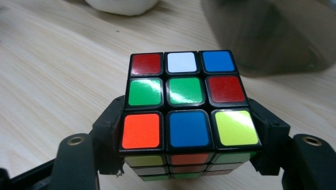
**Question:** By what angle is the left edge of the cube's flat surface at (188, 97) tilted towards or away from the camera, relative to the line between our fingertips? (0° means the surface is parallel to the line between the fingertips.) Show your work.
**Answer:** Normal (right, down, forward): (-0.02, -0.54, -0.84)
Line between the fingertips: (1.00, 0.01, 0.01)
Result: away by 2°

